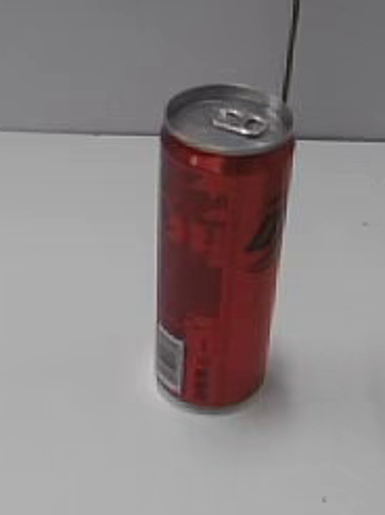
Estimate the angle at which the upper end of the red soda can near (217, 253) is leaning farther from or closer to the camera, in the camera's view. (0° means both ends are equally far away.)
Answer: Closer by 36°
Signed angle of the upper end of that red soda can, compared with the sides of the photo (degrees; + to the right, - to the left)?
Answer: 3
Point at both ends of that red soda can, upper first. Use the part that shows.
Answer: (224, 85) and (210, 409)
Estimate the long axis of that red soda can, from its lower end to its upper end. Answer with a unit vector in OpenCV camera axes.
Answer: x=0.02, y=-0.81, z=-0.58
